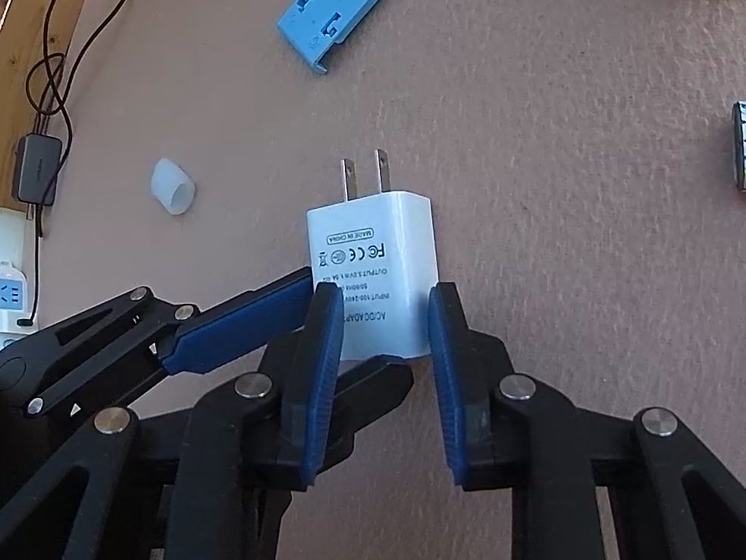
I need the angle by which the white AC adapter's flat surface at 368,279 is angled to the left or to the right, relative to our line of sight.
33° to the left
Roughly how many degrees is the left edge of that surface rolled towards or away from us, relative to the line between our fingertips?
32° away from us
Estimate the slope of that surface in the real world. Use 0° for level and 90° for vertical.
3°
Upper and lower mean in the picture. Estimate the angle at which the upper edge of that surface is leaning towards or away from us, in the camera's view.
2° away from us
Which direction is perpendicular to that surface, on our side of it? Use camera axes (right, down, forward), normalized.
(-0.54, -0.02, -0.84)
